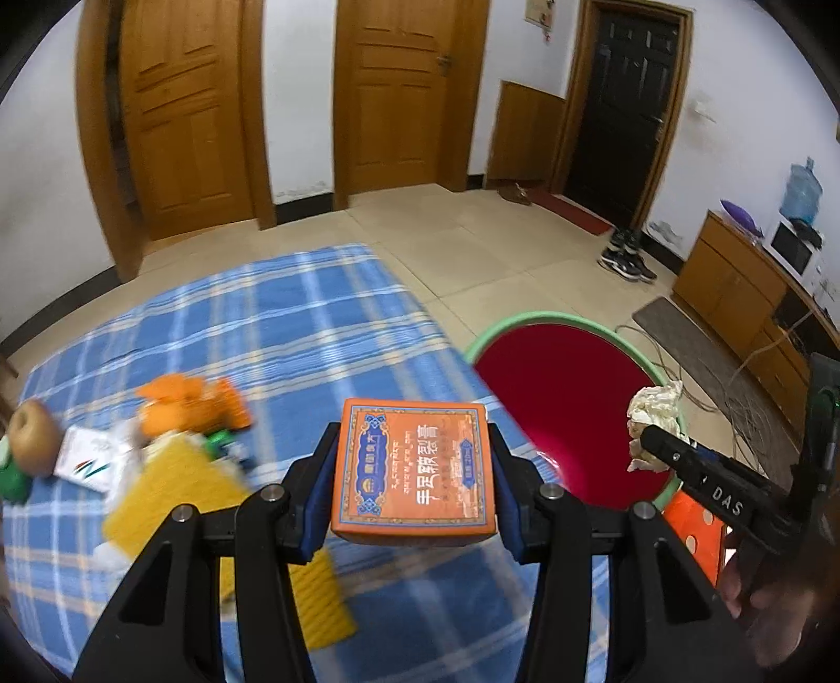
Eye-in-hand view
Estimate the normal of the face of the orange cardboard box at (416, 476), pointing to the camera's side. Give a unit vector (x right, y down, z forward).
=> x=0.06, y=-0.63, z=-0.77
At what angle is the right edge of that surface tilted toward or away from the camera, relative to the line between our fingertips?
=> Away by 2°.
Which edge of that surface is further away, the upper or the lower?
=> Upper.
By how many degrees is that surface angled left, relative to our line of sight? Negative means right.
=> -3
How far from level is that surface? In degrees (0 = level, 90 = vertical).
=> 5°.
